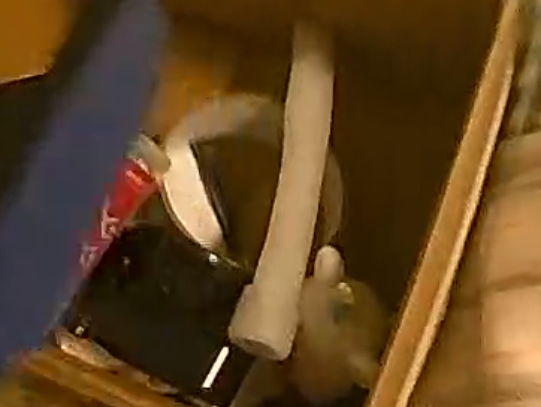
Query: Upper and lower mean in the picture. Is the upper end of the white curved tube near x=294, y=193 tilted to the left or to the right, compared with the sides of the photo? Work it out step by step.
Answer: Ends: upper x=324, y=27; lower x=266, y=358
Result: right
